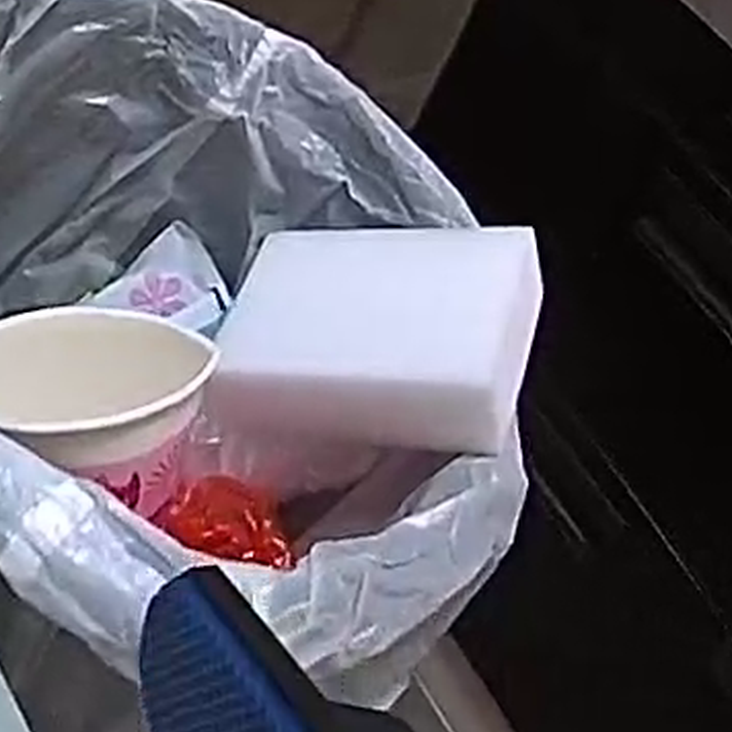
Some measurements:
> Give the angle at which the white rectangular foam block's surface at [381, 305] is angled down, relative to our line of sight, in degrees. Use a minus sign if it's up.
-44
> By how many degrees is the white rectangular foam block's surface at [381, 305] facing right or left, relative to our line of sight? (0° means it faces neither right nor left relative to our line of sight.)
left by 14°
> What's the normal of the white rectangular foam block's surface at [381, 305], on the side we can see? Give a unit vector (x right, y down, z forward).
[-0.17, -0.66, -0.73]
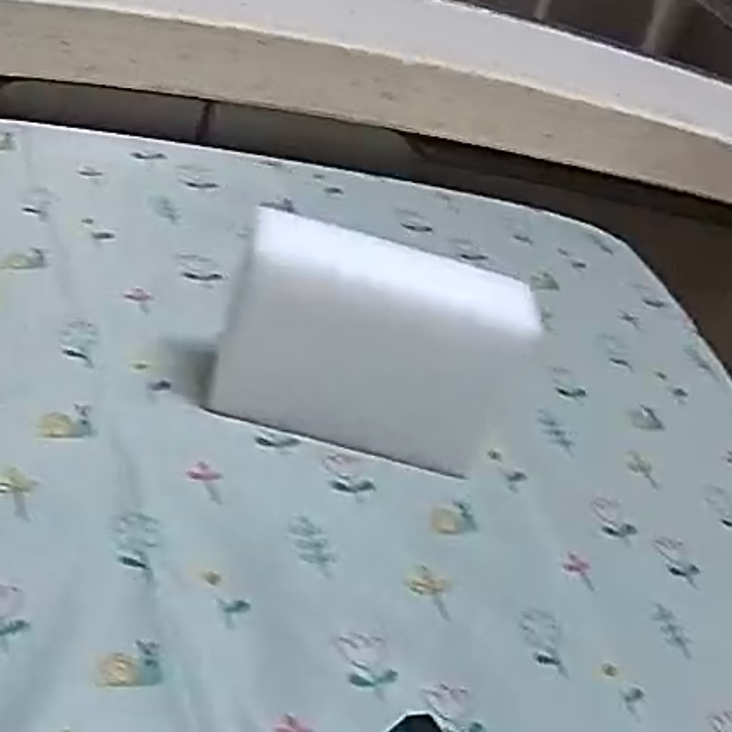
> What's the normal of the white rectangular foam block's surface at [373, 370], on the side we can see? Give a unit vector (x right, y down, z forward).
[0.00, 0.60, -0.80]
